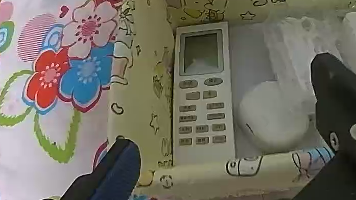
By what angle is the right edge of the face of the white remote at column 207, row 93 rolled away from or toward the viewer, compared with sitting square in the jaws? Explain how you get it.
Normal (right, down, forward): (-0.27, -0.39, -0.88)
Line between the fingertips: (0.97, 0.02, -0.24)
Result: 4° toward
